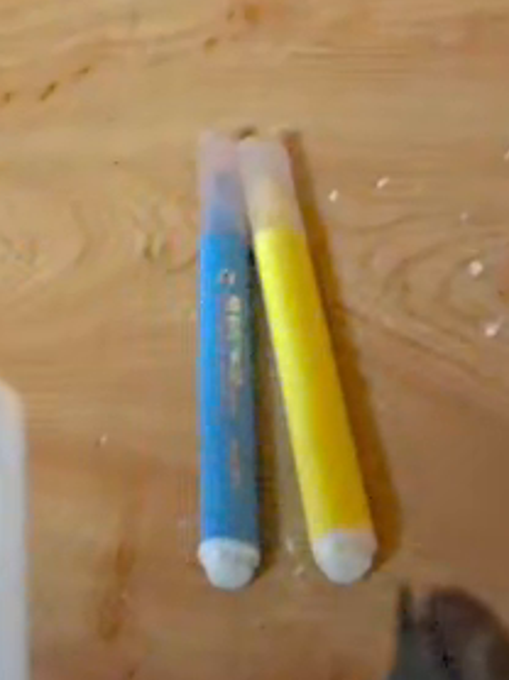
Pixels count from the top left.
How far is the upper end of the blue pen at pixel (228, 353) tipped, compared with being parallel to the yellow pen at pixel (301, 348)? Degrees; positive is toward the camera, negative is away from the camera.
7

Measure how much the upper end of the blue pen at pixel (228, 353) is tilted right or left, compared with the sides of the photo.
Left by 1 degree.

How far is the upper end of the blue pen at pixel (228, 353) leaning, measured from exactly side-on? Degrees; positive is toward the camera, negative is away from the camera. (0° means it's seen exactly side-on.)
-35

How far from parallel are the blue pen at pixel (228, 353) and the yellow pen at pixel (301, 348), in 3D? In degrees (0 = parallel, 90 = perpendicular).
10 degrees.

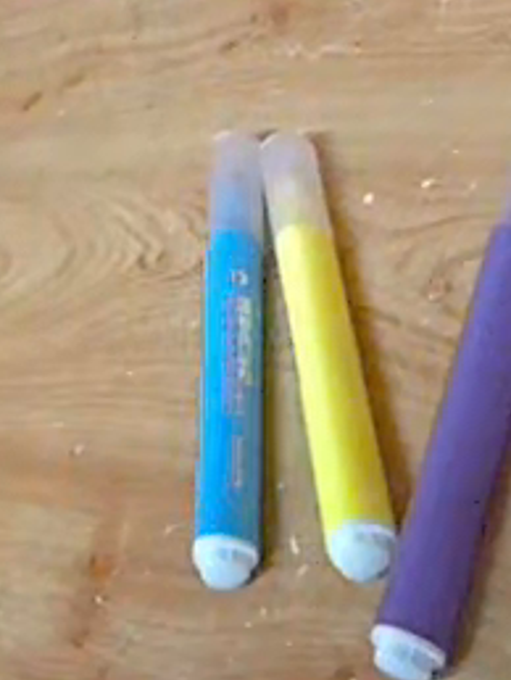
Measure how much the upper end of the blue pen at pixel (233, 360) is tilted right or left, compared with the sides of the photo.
Right by 2 degrees.

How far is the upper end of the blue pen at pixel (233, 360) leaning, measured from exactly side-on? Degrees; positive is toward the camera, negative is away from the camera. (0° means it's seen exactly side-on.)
-40

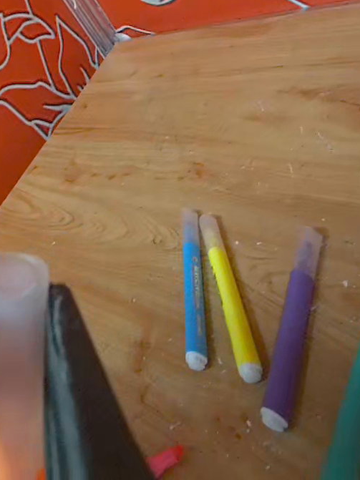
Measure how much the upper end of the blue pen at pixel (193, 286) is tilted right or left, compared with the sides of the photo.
Left by 3 degrees.

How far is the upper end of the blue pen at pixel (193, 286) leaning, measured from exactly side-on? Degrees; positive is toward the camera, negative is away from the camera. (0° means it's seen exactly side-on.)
-36

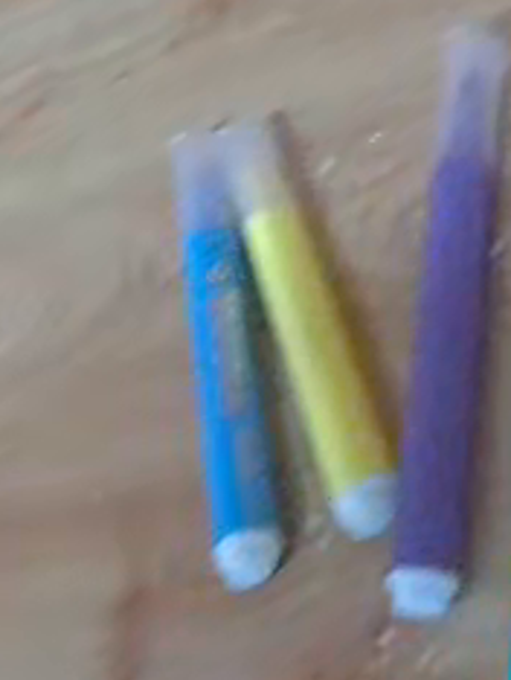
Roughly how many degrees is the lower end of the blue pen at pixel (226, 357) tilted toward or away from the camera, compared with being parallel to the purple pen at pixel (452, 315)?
Toward the camera by 16 degrees.

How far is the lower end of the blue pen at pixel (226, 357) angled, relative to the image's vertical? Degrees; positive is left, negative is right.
-7

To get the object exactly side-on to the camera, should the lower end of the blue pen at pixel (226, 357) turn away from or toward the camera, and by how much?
Turn it away from the camera by 41 degrees.

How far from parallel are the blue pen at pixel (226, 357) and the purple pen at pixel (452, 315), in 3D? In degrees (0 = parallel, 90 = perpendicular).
21 degrees.

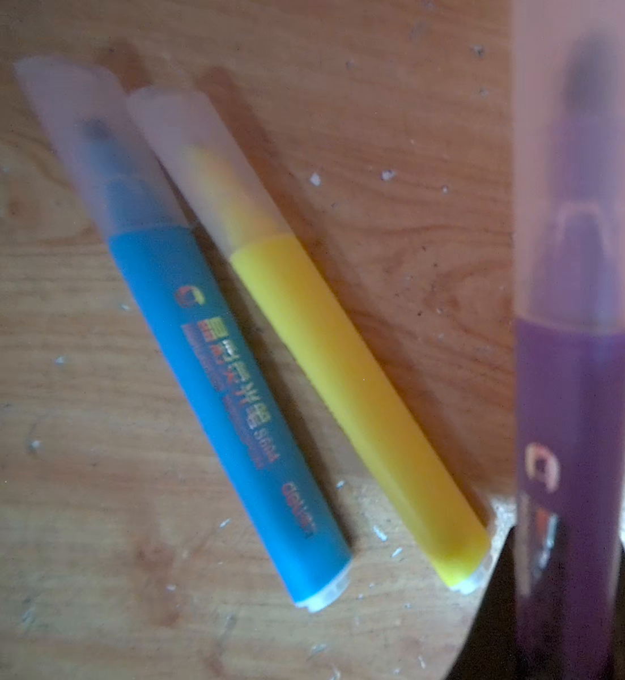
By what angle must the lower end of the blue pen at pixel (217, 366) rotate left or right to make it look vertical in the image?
Turn it left by 26 degrees.

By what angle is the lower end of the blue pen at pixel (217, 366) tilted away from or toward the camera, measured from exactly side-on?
Toward the camera by 5 degrees.

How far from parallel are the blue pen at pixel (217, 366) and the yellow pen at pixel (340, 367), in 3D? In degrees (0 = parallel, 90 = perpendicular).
10 degrees.

